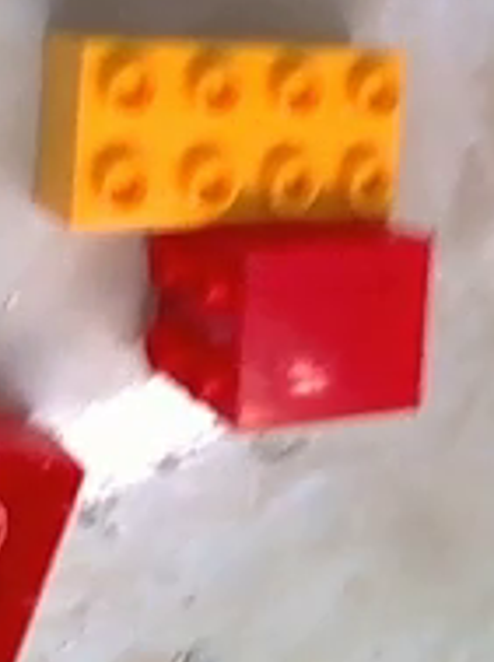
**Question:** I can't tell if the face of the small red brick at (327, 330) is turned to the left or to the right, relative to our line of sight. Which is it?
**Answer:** To the right.

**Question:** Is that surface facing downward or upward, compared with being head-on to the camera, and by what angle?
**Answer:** 18° downward.

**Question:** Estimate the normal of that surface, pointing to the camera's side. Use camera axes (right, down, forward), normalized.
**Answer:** x=0.47, y=0.26, z=-0.84

